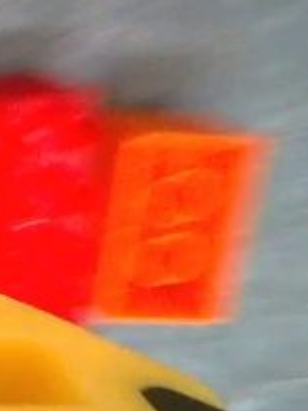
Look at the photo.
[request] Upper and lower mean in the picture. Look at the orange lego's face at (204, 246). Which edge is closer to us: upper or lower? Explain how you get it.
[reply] Normal (right, down, forward): [0.52, 0.36, -0.78]
Result: The upper edge
